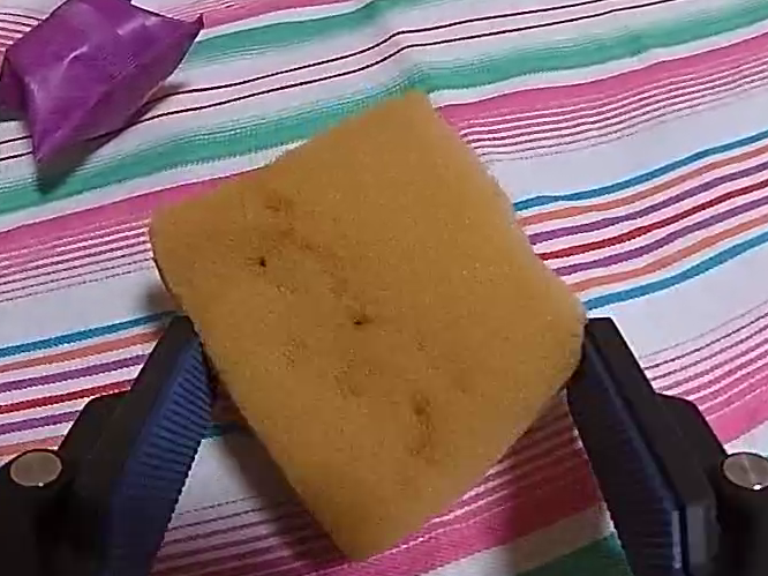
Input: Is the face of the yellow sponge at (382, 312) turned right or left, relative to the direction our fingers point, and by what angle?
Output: 6° left
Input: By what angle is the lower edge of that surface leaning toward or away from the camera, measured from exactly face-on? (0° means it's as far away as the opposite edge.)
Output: 16° toward the camera
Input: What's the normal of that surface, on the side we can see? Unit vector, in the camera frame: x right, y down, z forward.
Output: (-0.08, -0.30, -0.95)
